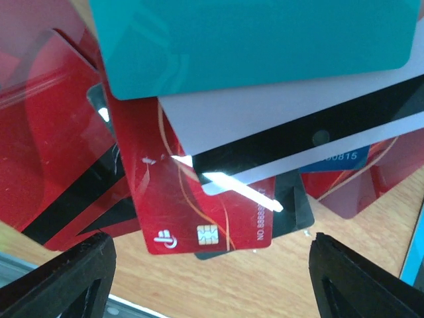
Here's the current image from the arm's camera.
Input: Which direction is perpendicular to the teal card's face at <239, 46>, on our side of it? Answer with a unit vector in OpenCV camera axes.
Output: [-0.01, 0.46, -0.89]
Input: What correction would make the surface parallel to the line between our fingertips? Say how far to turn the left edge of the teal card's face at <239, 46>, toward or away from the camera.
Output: 0 degrees
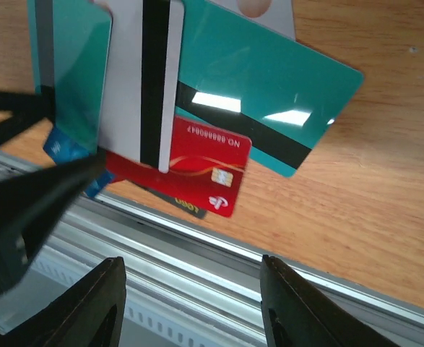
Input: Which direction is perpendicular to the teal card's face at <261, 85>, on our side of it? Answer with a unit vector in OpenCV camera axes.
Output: [-0.34, 0.53, -0.77]
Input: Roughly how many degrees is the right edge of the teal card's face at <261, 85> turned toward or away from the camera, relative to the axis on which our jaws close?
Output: toward by 23 degrees
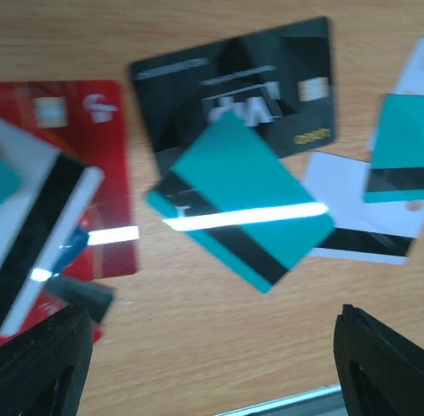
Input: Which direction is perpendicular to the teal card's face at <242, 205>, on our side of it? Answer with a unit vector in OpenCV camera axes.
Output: [0.25, 0.38, -0.89]
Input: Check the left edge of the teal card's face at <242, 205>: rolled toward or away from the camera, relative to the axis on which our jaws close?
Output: toward
